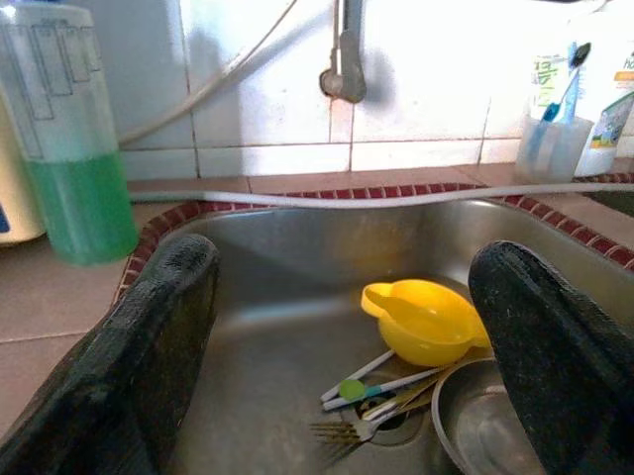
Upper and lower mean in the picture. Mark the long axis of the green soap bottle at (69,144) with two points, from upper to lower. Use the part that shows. (33,0) and (98,264)
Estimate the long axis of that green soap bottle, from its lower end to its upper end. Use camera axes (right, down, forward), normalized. (0.05, -0.89, -0.46)
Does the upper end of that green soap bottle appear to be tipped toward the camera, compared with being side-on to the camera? yes
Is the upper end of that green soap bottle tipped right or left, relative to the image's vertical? left
